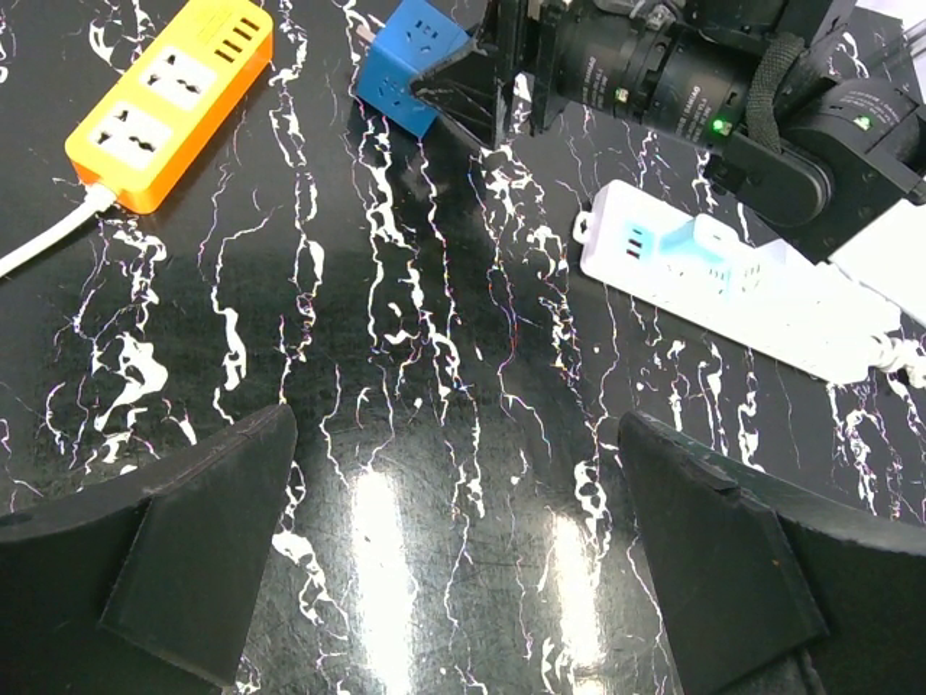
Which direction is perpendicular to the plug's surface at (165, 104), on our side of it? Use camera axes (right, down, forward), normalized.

x=0.36, y=-0.20, z=-0.91

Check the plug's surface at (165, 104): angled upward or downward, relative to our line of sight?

Up

